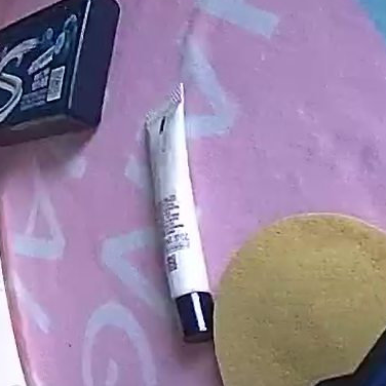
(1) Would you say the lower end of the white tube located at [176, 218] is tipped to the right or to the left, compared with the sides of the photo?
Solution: to the right
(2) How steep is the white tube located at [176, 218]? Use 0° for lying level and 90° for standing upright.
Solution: 5°
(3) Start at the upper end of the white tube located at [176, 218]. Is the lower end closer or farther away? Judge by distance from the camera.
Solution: closer
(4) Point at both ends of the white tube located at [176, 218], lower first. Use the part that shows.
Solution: [202, 343] and [164, 91]
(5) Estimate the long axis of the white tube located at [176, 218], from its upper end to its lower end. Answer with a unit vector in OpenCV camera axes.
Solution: x=0.14, y=0.88, z=-0.45
